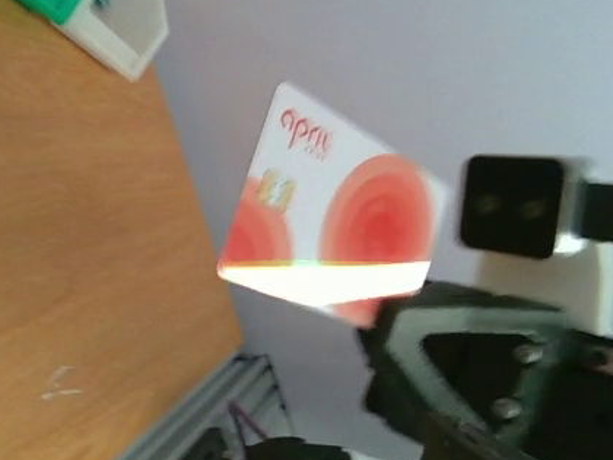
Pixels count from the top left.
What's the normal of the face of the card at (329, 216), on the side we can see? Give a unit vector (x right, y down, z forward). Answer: x=0.69, y=0.15, z=-0.70
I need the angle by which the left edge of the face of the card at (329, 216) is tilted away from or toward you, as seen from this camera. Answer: 47° toward
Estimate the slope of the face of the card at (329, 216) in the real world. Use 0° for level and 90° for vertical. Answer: 39°
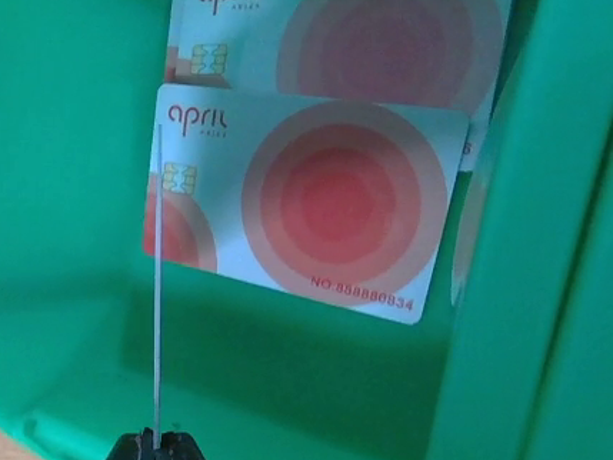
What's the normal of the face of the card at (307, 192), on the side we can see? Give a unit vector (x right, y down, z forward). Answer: x=-0.28, y=0.07, z=-0.96
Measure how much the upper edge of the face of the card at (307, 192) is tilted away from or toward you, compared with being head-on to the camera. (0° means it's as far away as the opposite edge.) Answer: 0°
